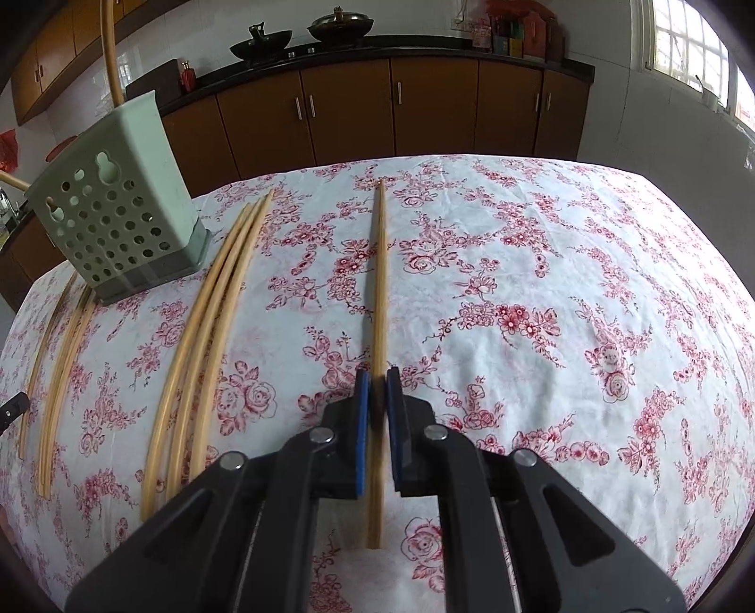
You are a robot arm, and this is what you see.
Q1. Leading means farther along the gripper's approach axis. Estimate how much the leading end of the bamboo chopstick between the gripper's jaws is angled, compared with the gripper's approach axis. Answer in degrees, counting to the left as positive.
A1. -2

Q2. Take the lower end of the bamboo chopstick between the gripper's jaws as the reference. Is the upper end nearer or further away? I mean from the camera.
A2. further away

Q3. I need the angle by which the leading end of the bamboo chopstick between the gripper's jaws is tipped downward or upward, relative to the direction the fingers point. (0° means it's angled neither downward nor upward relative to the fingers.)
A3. up by 35 deg

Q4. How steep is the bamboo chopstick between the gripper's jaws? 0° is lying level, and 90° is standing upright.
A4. 1 deg

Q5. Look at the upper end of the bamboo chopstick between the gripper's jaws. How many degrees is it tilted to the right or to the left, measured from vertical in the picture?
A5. right by 1 deg

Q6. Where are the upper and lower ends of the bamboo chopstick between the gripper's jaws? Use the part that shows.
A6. column 382, row 179 and column 374, row 549

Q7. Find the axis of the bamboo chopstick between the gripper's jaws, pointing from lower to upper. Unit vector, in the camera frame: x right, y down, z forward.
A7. [0.02, -0.76, 0.65]

